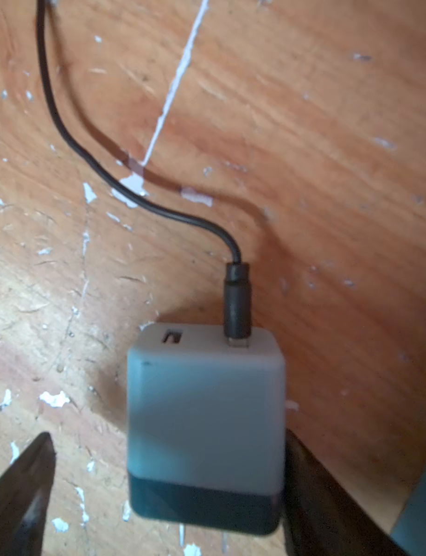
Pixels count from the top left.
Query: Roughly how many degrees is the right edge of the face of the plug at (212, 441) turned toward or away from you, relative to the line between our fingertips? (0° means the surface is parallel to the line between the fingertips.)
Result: toward by 10°
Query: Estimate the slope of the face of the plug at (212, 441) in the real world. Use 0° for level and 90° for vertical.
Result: 6°
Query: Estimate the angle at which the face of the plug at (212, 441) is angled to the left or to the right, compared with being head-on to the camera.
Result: left by 3°
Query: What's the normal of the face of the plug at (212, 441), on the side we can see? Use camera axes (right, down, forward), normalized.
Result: (-0.03, 0.07, -1.00)
